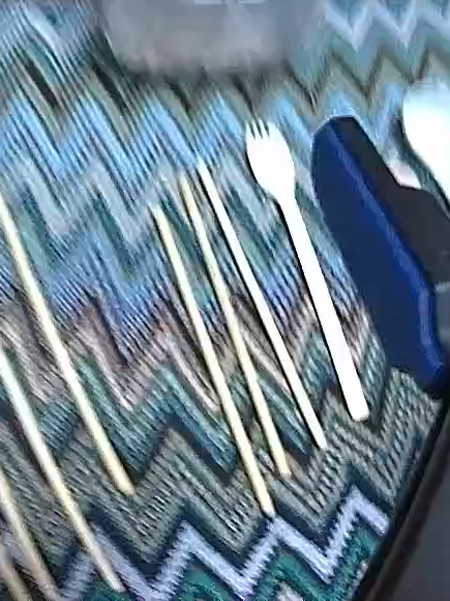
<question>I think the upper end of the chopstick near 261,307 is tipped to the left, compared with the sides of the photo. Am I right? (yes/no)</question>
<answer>yes</answer>
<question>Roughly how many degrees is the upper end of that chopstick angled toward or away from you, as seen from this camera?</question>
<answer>7 degrees away</answer>
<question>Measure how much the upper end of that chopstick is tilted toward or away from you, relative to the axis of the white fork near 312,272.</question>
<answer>2 degrees toward</answer>
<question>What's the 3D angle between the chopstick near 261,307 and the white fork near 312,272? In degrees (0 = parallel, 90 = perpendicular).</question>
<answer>6 degrees</answer>
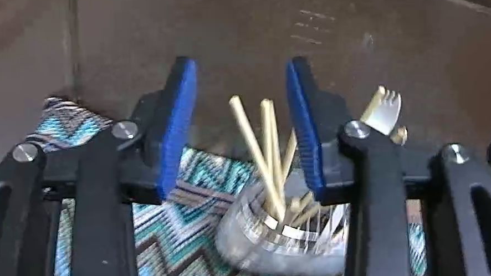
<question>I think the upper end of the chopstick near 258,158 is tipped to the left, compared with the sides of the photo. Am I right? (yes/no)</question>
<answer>yes</answer>
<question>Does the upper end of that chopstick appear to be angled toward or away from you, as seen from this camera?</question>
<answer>toward</answer>
